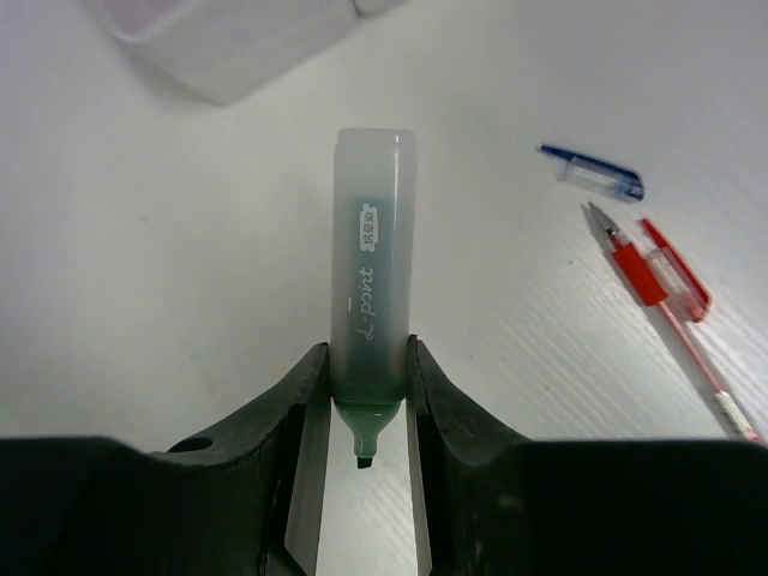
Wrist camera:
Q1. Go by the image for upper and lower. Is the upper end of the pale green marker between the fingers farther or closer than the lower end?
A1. closer

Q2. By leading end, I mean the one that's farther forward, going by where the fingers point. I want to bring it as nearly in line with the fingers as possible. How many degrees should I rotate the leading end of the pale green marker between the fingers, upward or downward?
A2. turn it down by 47 deg

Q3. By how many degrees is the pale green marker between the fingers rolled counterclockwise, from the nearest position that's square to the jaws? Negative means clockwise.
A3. -4

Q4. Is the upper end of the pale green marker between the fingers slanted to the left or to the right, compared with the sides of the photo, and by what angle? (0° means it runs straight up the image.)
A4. right by 2 deg

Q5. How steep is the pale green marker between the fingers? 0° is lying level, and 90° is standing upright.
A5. 7 deg

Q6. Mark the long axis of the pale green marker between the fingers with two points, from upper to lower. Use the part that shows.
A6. (376, 129) and (366, 467)

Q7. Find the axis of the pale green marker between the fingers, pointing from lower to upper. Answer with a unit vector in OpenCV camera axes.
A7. x=0.03, y=-0.99, z=-0.12

